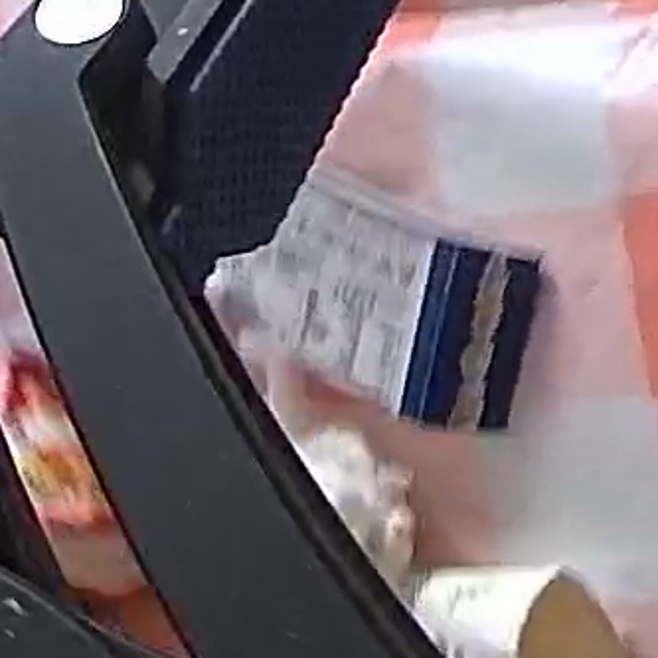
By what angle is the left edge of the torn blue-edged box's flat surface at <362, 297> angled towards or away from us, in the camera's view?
Away by 37°.
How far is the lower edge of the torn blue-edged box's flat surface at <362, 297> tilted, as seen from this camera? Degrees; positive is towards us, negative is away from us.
-2
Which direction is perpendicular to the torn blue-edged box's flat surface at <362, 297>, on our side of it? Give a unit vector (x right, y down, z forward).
[-0.62, 0.05, -0.78]
